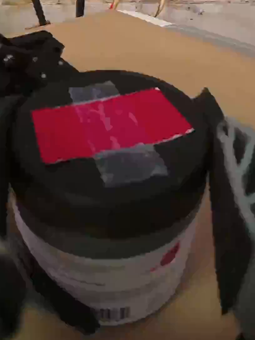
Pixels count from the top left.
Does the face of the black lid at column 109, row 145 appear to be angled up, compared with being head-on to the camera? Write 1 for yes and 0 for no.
1
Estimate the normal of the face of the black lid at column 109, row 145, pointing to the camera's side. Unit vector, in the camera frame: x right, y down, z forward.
[0.02, -0.58, -0.82]
